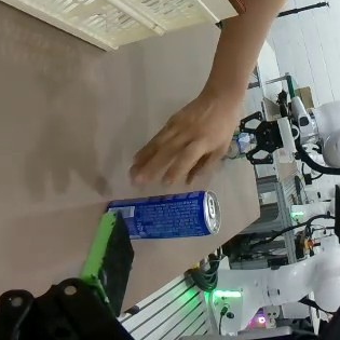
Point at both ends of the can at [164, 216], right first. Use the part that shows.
[220, 213] and [107, 218]
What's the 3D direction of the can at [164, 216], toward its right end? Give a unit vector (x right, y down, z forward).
(0.91, -0.10, -0.41)
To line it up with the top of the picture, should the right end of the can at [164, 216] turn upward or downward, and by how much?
Turn it down by 3°.
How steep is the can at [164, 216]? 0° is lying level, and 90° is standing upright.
87°.
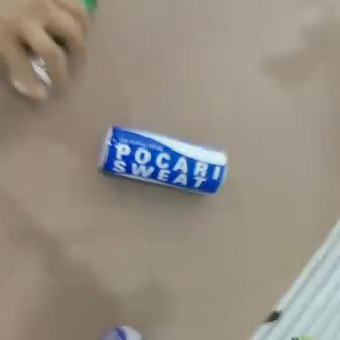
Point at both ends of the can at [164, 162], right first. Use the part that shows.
[226, 177] and [103, 149]
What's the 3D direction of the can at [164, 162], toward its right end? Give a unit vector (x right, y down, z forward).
(0.95, 0.22, 0.23)
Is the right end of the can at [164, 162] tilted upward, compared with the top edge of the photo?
No.
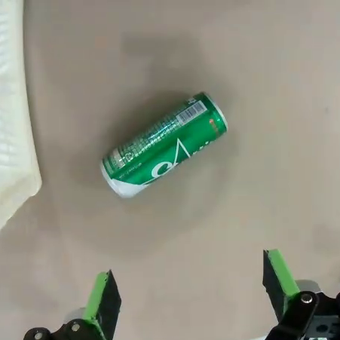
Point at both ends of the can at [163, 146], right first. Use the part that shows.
[219, 108] and [109, 185]
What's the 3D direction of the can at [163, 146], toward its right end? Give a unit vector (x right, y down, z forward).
(0.82, -0.57, -0.07)
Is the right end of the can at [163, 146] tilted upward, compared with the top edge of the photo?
Yes.
